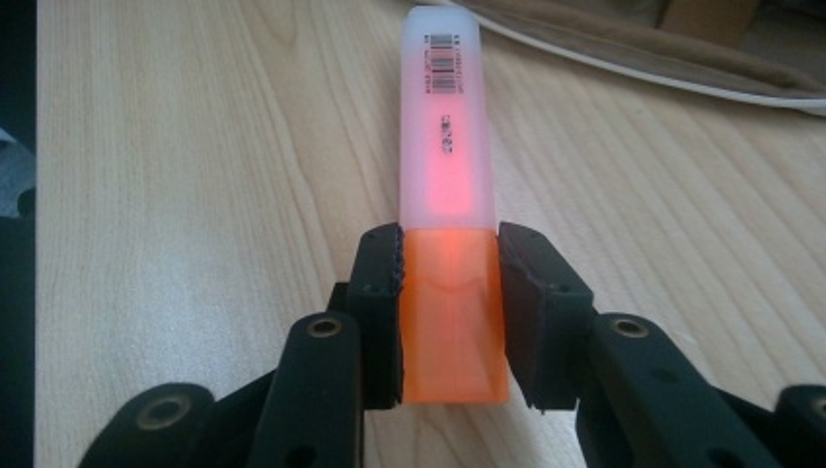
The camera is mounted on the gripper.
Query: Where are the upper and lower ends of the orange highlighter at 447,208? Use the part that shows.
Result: 437,5 and 457,402
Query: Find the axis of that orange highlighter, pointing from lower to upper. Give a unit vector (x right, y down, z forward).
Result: (-0.01, -0.91, 0.40)
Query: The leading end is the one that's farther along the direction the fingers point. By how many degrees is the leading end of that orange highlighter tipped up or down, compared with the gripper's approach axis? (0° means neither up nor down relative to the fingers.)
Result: 48 deg up
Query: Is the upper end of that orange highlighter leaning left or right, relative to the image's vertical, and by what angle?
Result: 3 deg left
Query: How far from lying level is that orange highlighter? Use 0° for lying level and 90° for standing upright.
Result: 0 deg
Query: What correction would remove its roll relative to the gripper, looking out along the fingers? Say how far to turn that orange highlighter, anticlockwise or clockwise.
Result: turn it 1 deg clockwise
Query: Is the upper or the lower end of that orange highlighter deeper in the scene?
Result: the upper end
